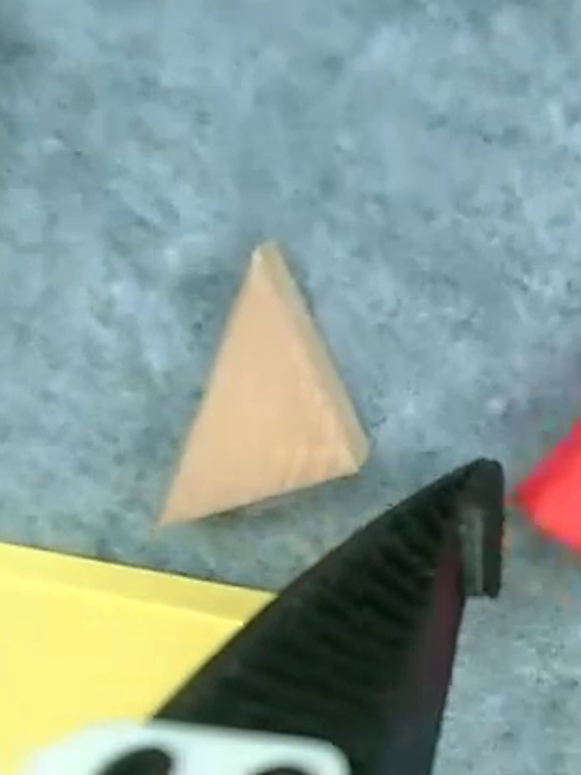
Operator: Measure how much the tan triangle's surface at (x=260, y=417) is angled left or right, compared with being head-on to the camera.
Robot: 22 degrees left
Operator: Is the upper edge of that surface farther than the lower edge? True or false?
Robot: false
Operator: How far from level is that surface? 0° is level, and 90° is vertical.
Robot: 5 degrees
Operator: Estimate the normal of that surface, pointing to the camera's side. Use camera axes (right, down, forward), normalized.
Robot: (-0.32, 0.40, -0.86)
